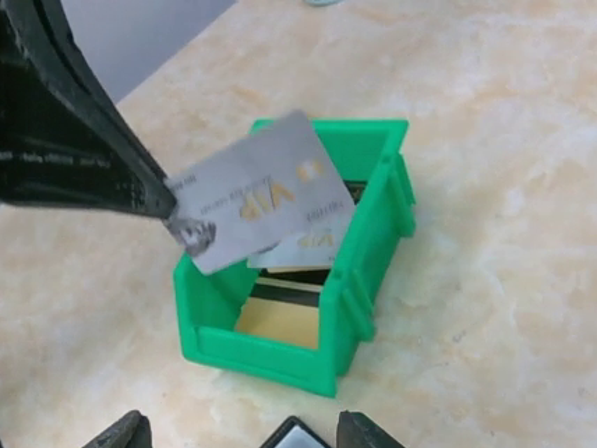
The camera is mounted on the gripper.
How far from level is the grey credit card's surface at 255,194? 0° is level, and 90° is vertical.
68°
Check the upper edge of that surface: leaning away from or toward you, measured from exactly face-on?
toward
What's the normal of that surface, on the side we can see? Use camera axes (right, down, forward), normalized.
(-0.05, 0.44, -0.90)
